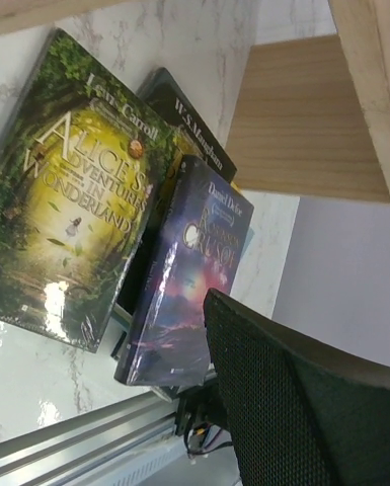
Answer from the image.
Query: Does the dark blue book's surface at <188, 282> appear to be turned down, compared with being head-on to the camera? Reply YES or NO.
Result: YES
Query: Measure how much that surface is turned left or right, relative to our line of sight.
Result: Right by 59°
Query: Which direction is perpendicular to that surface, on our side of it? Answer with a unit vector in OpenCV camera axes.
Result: [0.84, 0.17, -0.51]
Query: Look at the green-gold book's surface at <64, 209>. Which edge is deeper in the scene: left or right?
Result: Right
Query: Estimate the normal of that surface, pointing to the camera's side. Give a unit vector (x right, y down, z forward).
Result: [0.76, 0.09, -0.64]
